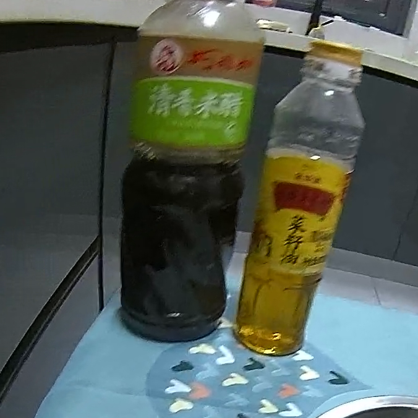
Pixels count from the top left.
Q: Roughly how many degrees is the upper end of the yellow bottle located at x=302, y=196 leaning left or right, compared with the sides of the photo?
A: Right by 14 degrees
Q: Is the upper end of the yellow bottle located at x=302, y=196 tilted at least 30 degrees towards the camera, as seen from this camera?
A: No
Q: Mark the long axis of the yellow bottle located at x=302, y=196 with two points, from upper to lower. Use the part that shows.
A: x=342, y=43 and x=263, y=354
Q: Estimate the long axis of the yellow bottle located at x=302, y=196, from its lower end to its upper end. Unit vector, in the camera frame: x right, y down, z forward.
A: (0.14, -0.95, -0.30)
